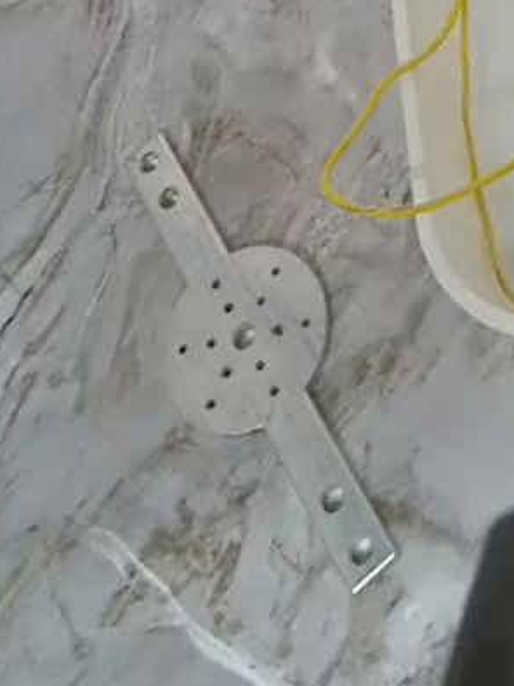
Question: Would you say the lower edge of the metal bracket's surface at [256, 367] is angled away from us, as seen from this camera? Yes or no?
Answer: no

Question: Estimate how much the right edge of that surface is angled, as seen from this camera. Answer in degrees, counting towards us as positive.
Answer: 25

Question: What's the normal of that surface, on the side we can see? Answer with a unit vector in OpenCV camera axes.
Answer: x=-0.41, y=-0.26, z=-0.87

